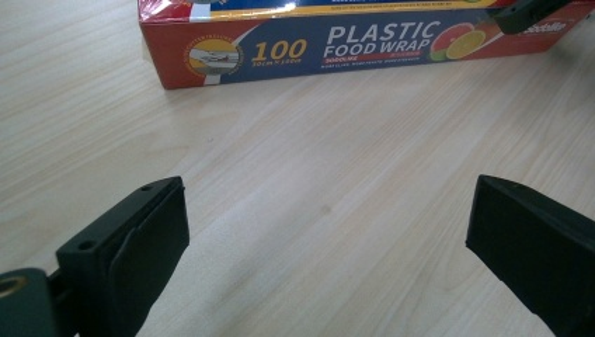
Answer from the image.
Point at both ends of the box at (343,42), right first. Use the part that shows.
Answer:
(585,33) and (145,50)
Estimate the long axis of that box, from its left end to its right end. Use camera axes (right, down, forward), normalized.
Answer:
x=0.95, y=-0.15, z=0.27
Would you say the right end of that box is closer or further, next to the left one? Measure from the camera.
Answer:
Further.
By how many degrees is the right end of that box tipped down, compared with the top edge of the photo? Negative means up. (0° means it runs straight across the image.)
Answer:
-2
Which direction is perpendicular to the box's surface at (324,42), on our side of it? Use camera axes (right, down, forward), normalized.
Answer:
x=0.25, y=0.87, z=-0.41
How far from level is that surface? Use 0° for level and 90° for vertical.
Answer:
89 deg.
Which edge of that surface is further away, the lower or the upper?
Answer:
Lower.
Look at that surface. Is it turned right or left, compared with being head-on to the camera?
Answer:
Right.
